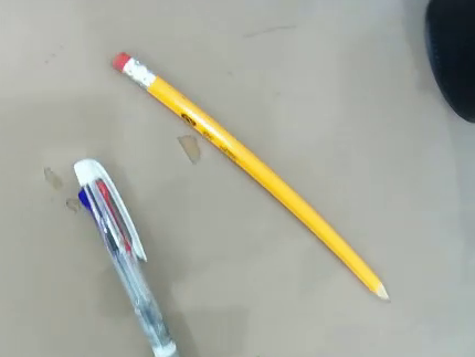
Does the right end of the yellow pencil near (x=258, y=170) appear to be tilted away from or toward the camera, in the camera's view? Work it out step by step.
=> Ends: right (x=387, y=300); left (x=115, y=57)
Axis, left to right (right, down, forward): [0.72, 0.61, 0.33]
Result: Away from the camera
